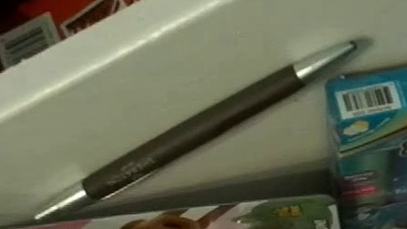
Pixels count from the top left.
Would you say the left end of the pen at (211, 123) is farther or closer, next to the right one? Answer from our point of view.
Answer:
farther
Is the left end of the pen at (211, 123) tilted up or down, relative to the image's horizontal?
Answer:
down
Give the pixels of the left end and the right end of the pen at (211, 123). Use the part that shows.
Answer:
(36, 221) and (355, 42)
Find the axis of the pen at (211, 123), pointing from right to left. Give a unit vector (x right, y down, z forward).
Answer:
[-0.80, 0.49, 0.35]
